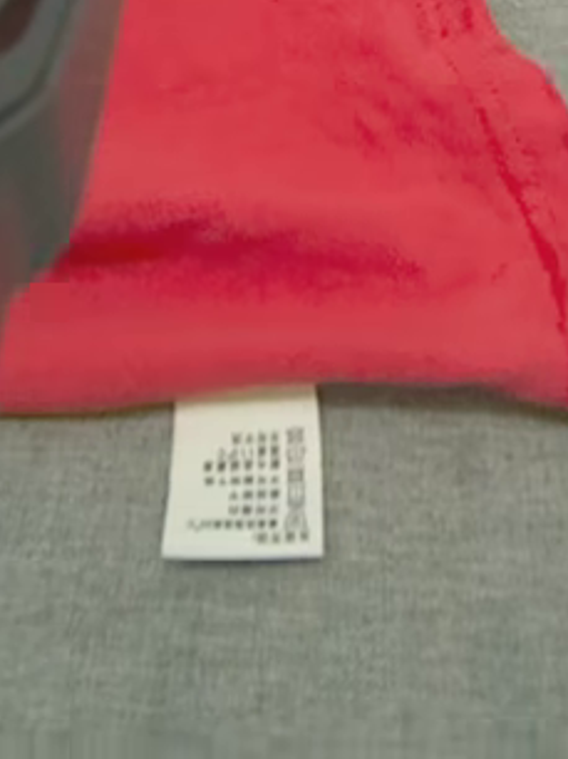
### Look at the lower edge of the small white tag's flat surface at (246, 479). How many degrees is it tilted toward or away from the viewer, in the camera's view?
Toward by 27 deg

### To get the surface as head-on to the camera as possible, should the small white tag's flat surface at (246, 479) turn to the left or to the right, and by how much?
Turn it right by 10 deg

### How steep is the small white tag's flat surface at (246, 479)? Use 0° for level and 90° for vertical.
1 deg

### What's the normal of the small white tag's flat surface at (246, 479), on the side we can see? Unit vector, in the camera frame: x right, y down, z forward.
(-0.14, -0.51, -0.85)

